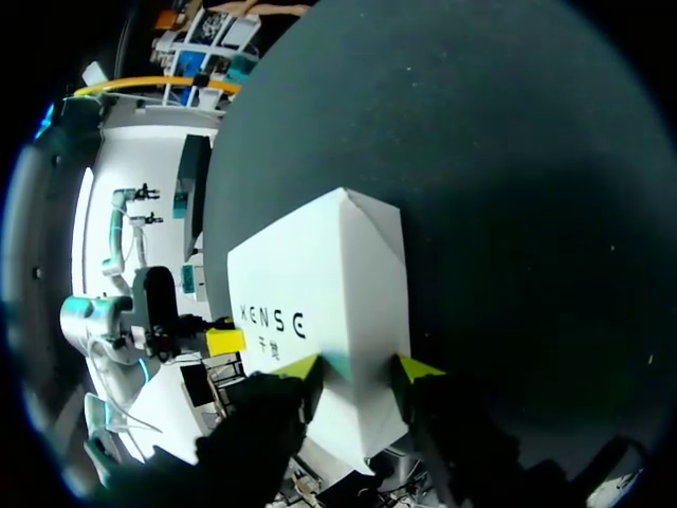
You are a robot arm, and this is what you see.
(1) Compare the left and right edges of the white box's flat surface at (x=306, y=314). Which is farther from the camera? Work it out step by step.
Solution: Normal (right, down, forward): (-0.73, 0.03, -0.68)
Result: Left.
